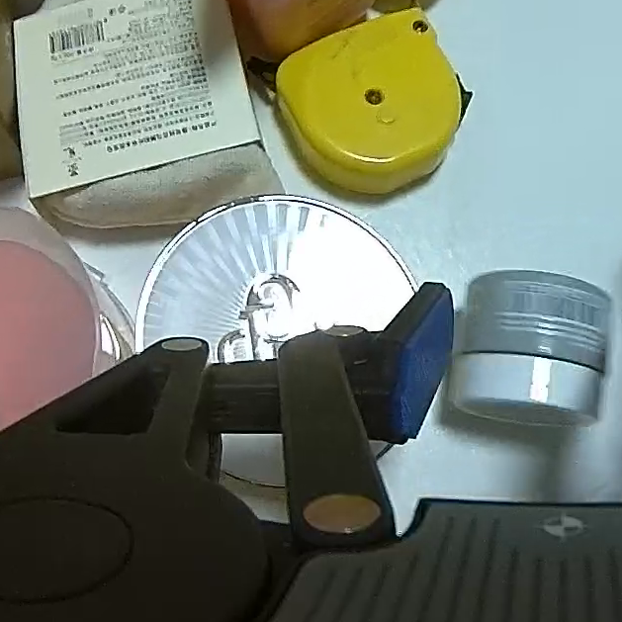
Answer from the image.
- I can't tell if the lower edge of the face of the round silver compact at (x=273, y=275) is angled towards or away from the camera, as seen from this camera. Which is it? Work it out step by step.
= Normal (right, down, forward): x=0.06, y=-0.19, z=-0.98
Result: towards
